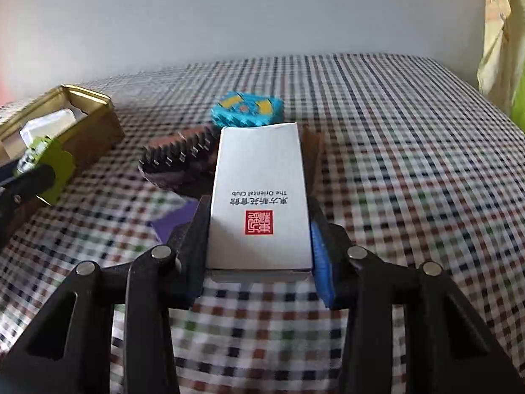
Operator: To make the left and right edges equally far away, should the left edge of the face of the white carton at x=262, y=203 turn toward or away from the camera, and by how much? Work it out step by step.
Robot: Normal (right, down, forward): (-0.04, -0.47, -0.88)
Result: turn it 2 deg toward the camera
